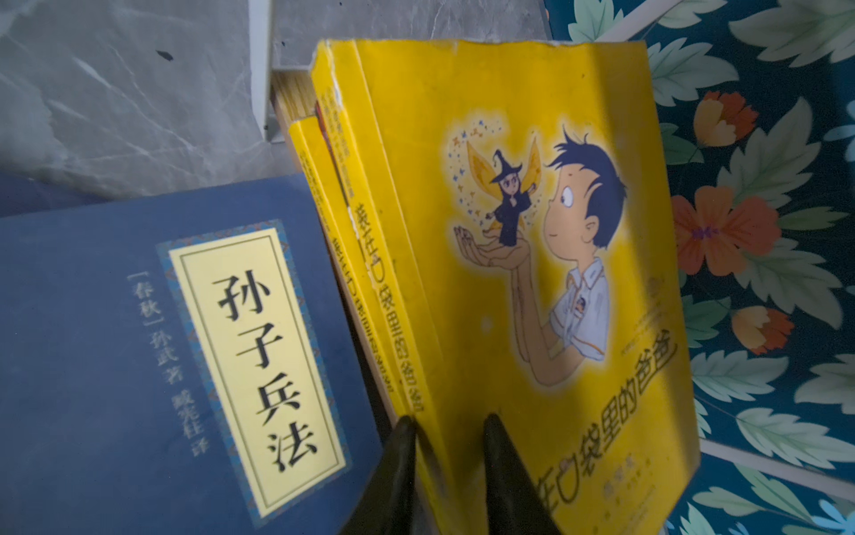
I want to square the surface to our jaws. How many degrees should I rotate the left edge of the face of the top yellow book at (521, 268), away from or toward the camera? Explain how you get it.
Normal (right, down, forward): (0.45, 0.02, -0.89)
Line between the fingertips: (1.00, 0.00, -0.05)
Result: Turn it 30 degrees away from the camera.
